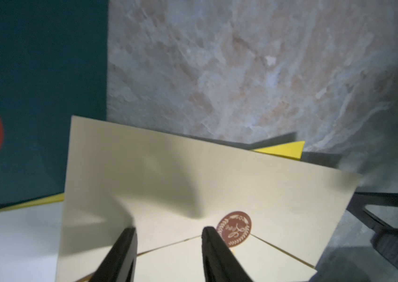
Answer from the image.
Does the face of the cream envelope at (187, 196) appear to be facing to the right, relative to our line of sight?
yes

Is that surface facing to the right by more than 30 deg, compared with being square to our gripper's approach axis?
no

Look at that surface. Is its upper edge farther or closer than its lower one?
closer

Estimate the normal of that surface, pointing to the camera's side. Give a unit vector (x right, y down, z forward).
(0.43, 0.25, -0.87)

